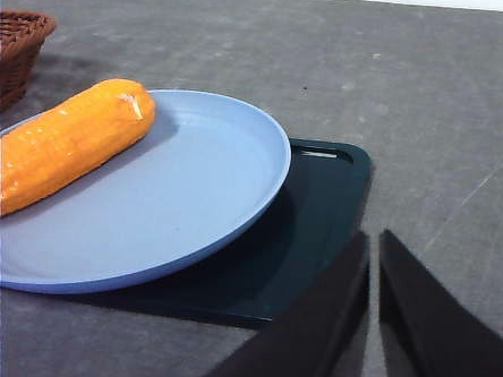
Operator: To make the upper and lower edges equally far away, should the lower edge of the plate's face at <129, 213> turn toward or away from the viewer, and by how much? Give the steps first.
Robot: Normal (right, down, forward): x=-0.09, y=-0.79, z=-0.61
Result: turn it away from the viewer by 51°
